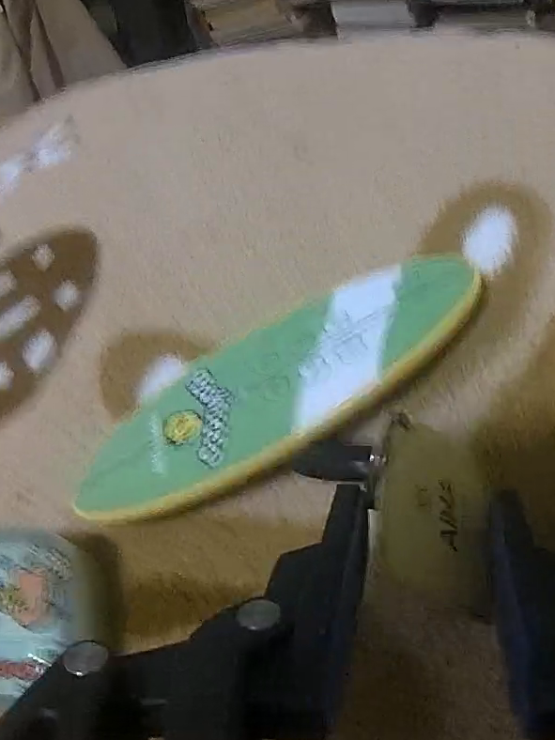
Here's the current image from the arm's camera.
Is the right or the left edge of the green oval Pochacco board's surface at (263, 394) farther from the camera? The left edge
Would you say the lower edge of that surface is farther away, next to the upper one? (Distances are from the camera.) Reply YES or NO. NO
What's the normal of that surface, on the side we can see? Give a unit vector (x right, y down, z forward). [-0.41, -0.49, -0.77]
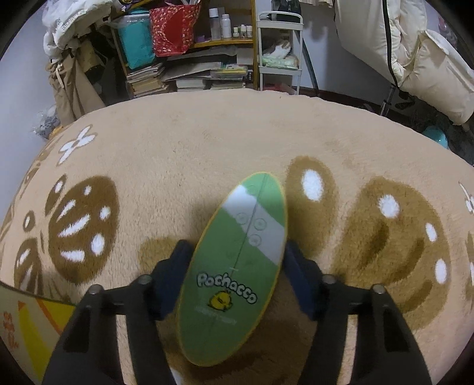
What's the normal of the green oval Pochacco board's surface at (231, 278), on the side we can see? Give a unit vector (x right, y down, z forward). [-0.06, -0.51, -0.86]
